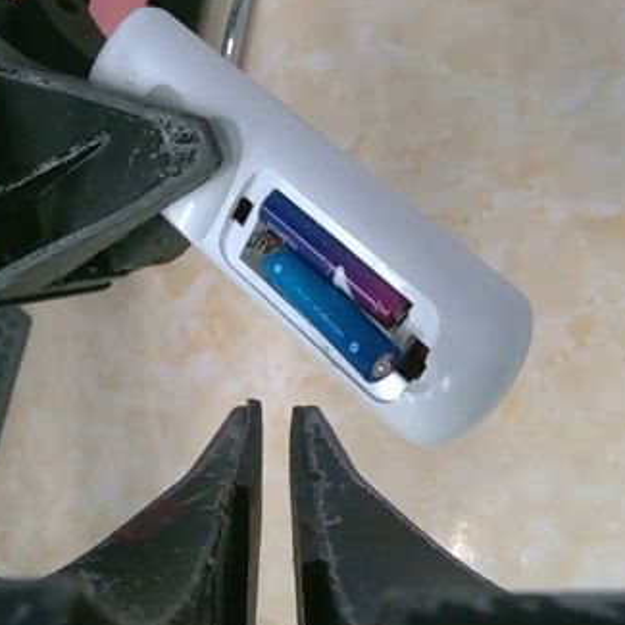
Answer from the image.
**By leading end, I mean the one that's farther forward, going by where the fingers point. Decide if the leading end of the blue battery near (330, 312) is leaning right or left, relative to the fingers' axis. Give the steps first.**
Ends: left (269, 253); right (392, 372)
Axis, right to left (right, down, forward): x=-0.66, y=-0.64, z=0.39
Fingers: x=-0.01, y=-0.77, z=0.64
Result: Left

